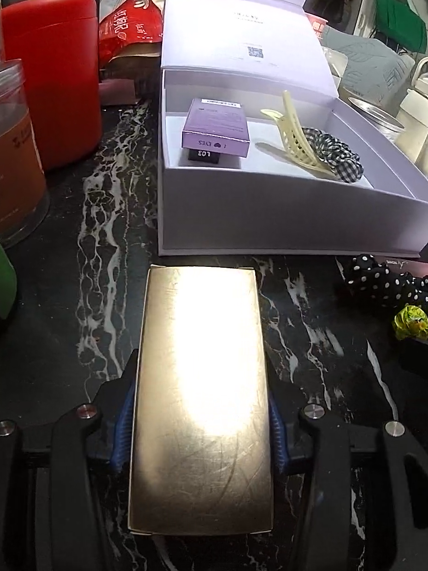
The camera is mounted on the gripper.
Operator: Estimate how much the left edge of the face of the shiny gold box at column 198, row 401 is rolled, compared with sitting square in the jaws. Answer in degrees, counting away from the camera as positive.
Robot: 0
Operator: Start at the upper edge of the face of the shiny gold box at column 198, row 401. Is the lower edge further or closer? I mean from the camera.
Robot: Closer
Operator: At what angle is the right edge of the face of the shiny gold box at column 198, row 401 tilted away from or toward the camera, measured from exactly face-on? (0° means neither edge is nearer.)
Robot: Away from the camera by 2°
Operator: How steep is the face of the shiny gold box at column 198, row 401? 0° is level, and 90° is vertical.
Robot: 4°
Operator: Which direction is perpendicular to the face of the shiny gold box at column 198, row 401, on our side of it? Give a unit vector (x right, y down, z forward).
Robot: x=0.07, y=-0.55, z=-0.83
